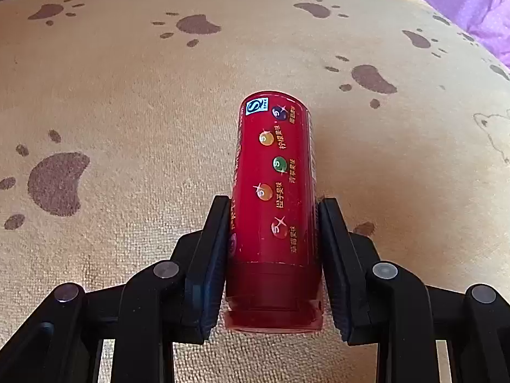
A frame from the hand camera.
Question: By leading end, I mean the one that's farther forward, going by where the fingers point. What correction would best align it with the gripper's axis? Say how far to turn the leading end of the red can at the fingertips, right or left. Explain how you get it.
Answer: Ends: upper (276, 91); lower (271, 332)
Axis, lower to upper (right, down, forward): (0.05, -0.90, 0.44)
Fingers: (0.04, -0.46, 0.88)
Result: turn it left by 2°

